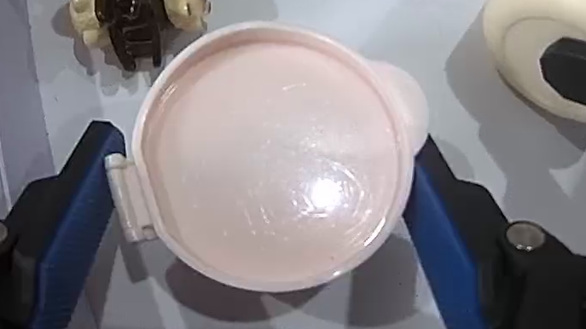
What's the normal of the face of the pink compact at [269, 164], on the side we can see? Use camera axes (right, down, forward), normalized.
[0.07, -0.17, -0.98]
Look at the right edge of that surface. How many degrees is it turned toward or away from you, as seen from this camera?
Away by 2 degrees
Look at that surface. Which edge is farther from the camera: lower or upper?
Upper
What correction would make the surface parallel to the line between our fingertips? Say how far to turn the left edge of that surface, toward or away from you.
0 degrees
